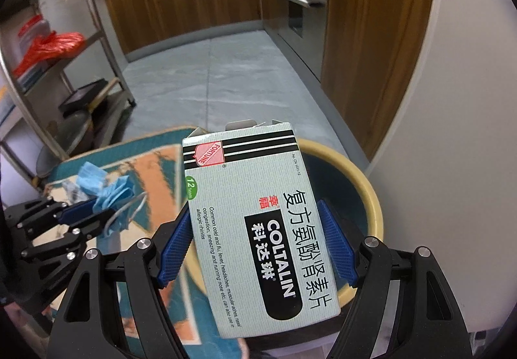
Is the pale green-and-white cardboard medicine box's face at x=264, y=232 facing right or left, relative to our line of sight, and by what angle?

Right by 4 degrees.

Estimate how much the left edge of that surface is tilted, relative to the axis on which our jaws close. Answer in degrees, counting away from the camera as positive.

-2

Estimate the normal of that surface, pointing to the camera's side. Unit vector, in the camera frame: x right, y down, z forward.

x=0.04, y=-0.32, z=-0.95

